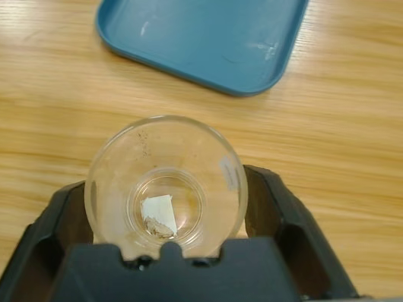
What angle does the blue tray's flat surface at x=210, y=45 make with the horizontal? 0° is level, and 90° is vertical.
1 degree.
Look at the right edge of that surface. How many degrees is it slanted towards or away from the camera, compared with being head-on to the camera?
9 degrees away.
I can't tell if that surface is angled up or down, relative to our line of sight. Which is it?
Up.
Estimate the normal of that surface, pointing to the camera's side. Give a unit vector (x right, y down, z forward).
x=0.12, y=-0.35, z=-0.93
